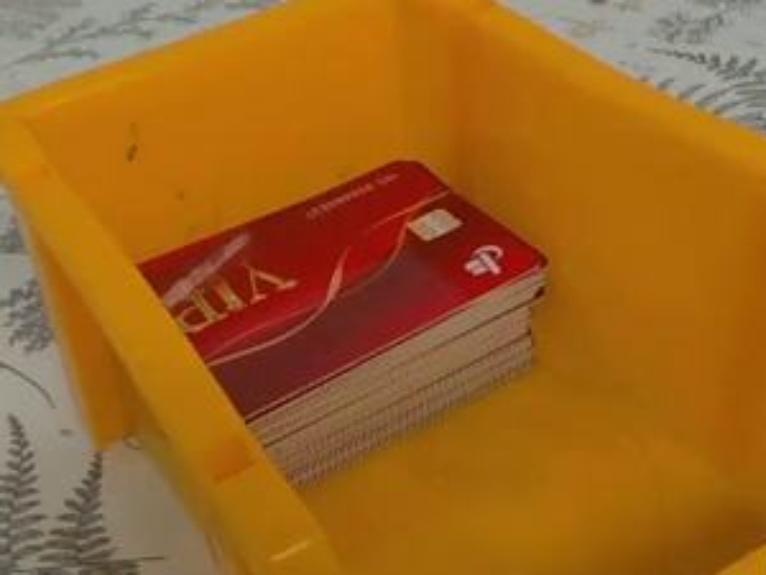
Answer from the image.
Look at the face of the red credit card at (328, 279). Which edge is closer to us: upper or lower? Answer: the lower edge
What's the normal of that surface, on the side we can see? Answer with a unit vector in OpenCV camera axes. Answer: (-0.04, -0.75, -0.66)
